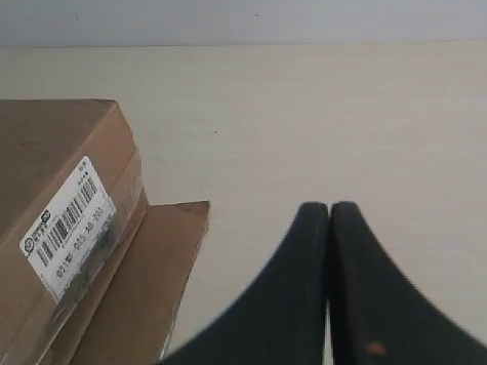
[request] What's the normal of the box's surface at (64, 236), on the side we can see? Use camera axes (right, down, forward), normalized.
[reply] (0.95, -0.09, -0.31)
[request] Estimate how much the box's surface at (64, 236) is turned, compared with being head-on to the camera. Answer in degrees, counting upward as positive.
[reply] 4
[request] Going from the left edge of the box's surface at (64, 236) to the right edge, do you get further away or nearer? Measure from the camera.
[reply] further away
